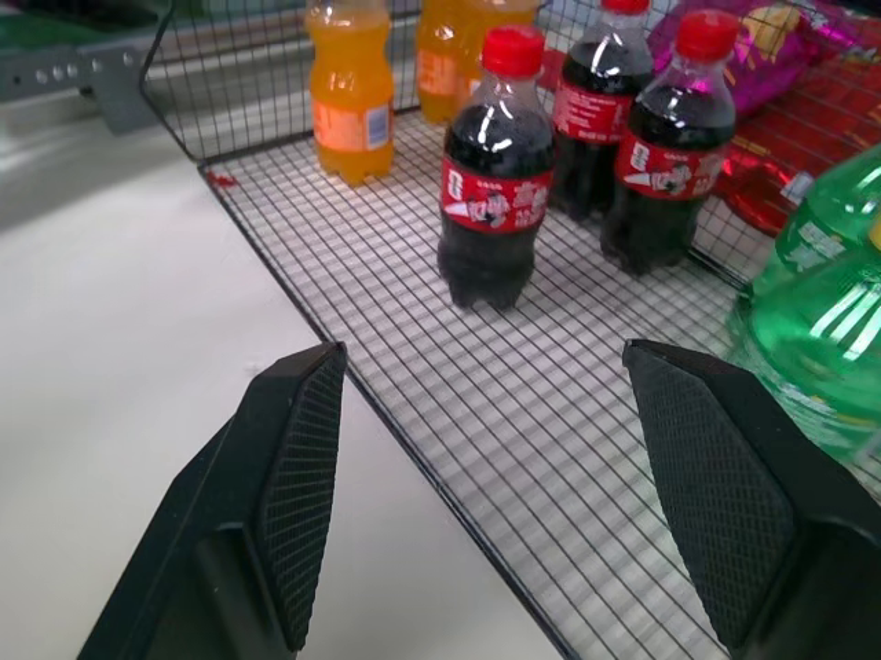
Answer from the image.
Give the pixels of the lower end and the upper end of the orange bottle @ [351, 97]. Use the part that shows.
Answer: [357, 184] and [344, 0]
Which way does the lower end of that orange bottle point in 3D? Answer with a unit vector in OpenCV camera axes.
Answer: x=-0.03, y=0.77, z=0.64
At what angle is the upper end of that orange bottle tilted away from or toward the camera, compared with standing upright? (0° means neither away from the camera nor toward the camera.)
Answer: Away from the camera by 7 degrees
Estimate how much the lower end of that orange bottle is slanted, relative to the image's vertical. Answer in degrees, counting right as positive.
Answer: 4
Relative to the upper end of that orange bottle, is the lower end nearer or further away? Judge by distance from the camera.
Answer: Further away
